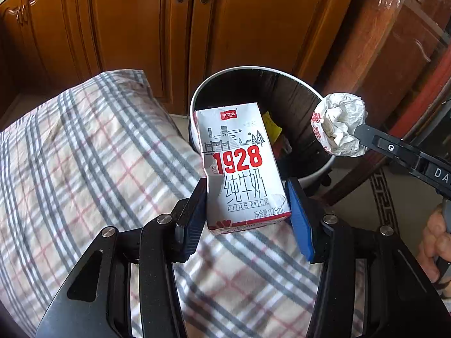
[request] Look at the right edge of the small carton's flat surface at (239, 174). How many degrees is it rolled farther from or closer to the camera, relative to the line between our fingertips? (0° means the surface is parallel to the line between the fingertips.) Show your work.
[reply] Normal (right, down, forward): x=-0.05, y=-0.39, z=-0.92
Line between the fingertips: x=1.00, y=0.01, z=-0.09
Result: farther by 2 degrees
